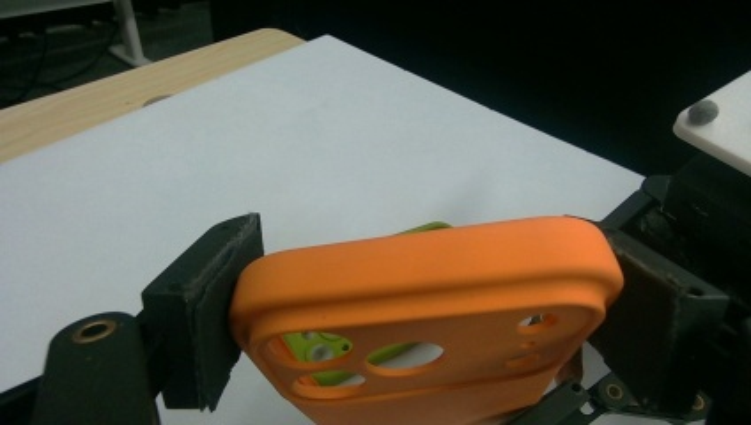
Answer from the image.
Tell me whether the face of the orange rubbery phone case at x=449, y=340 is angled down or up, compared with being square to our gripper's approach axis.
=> Down
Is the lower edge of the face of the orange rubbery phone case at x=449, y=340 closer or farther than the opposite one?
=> Farther
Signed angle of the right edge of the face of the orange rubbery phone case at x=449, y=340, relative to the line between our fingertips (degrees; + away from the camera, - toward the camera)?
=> 2
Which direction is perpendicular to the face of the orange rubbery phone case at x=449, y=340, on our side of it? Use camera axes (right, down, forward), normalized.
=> x=0.04, y=0.72, z=-0.69
